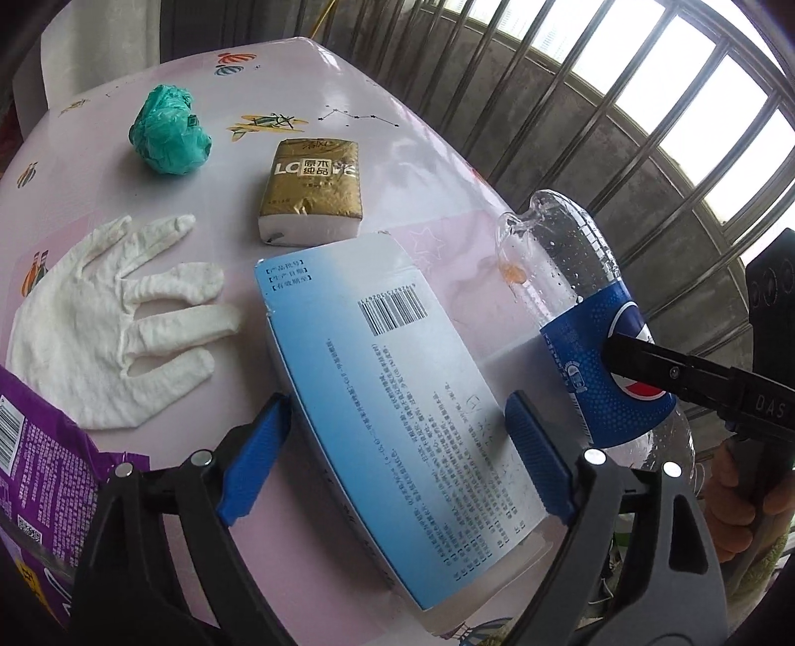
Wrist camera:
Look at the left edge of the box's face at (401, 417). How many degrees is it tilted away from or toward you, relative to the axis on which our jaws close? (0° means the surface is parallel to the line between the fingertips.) 16° toward.
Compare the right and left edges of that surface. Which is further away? Right.
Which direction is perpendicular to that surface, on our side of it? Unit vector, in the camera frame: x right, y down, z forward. x=0.28, y=-0.43, z=-0.86
